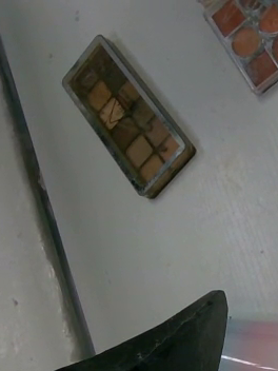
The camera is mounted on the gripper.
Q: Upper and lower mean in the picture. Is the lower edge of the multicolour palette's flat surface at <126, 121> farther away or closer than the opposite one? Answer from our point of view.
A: closer
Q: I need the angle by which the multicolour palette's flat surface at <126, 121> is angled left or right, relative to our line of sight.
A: left by 44 degrees
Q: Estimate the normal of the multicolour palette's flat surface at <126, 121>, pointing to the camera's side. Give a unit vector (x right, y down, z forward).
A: x=-0.66, y=-0.18, z=-0.73
